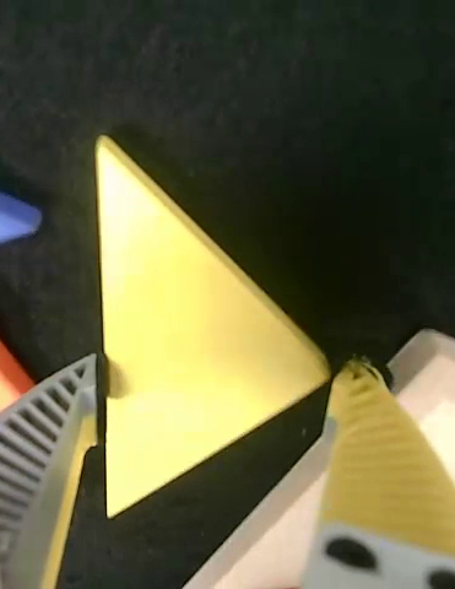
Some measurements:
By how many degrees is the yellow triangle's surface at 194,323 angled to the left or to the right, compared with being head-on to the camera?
2 deg right
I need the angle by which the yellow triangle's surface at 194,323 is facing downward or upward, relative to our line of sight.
33 deg down
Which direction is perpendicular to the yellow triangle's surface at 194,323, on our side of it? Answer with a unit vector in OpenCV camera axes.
(0.07, 0.50, -0.86)
